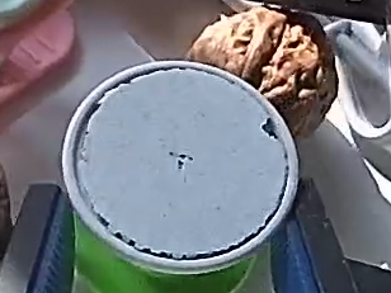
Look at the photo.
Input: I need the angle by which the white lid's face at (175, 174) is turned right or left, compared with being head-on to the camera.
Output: right by 6 degrees
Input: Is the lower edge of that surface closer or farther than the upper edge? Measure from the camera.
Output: closer
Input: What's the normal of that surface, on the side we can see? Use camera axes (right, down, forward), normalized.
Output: [0.11, -0.56, -0.82]
